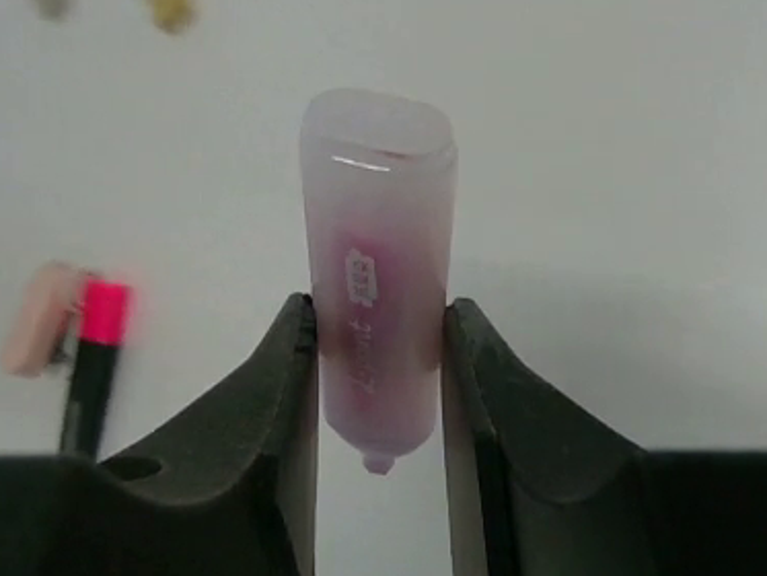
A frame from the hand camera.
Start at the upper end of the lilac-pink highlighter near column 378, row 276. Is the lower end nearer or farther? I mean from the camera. farther
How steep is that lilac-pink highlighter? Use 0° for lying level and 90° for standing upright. 42°
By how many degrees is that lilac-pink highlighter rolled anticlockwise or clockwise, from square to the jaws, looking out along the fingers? anticlockwise by 1°
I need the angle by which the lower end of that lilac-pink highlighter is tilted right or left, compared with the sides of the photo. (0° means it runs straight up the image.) right by 2°
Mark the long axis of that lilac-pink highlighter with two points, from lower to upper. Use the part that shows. column 386, row 473 and column 371, row 87
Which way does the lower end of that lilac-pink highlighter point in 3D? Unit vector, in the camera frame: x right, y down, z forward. (0.03, 0.75, 0.66)
